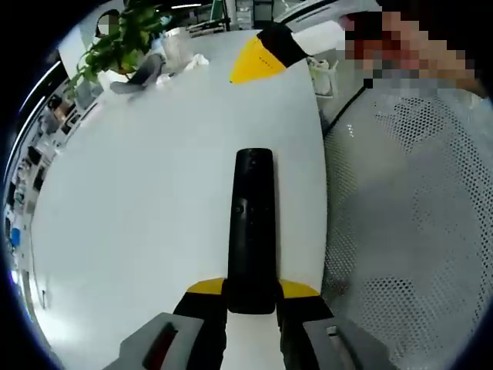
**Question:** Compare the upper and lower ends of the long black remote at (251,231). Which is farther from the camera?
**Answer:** The upper end

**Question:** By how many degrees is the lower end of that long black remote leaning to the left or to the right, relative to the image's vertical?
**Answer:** 0°

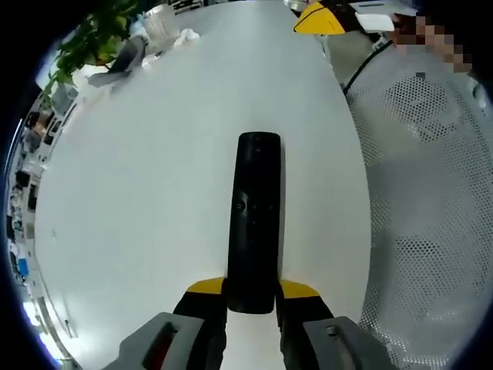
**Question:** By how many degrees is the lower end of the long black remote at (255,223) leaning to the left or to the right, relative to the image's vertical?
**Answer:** 4° to the left

